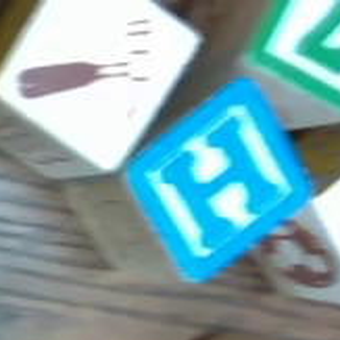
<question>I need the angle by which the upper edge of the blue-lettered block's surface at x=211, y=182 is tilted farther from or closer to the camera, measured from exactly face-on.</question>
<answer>1° closer to the camera</answer>
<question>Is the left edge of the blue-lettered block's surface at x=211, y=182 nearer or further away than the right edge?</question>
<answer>nearer</answer>
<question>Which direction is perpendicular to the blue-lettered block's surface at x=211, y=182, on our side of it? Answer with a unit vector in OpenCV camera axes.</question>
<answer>x=0.53, y=-0.01, z=-0.85</answer>
